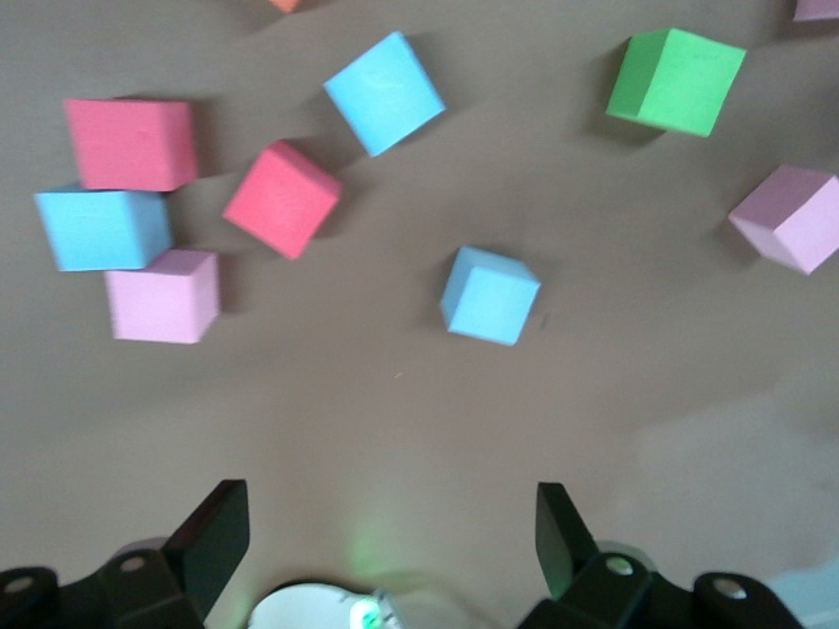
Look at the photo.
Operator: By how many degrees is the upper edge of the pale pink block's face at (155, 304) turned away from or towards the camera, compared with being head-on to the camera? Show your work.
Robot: Normal (right, down, forward): (0.06, 0.41, -0.91)
Result: 25° towards
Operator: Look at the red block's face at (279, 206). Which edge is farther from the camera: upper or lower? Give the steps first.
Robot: Normal (right, down, forward): (0.09, 0.40, -0.91)
Result: lower
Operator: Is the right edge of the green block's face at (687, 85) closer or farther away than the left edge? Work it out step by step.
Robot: Normal (right, down, forward): (0.07, 0.40, -0.92)
Result: farther away
